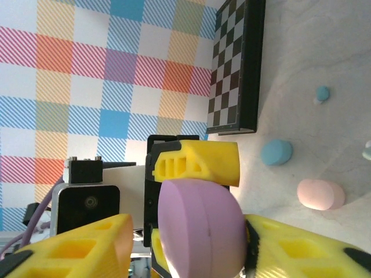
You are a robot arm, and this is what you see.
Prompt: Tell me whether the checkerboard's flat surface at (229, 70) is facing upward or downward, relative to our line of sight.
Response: upward

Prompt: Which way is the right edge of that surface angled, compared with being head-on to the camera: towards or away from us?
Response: towards us

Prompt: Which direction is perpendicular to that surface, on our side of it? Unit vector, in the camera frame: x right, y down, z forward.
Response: (-0.95, -0.10, -0.31)

